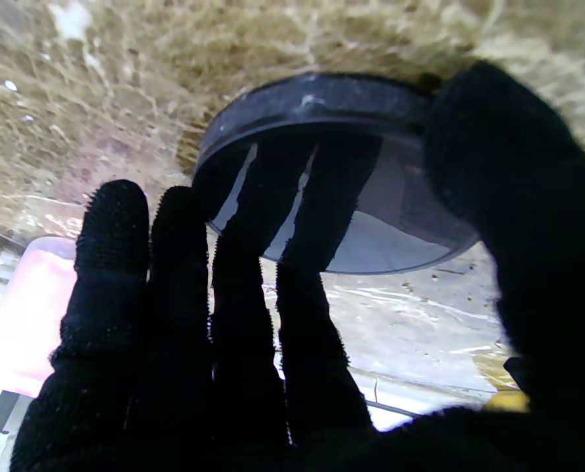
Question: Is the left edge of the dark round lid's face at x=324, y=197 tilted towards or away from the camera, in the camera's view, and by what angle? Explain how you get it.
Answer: Normal (right, down, forward): [-0.13, 0.83, -0.54]
Result: away by 7 degrees

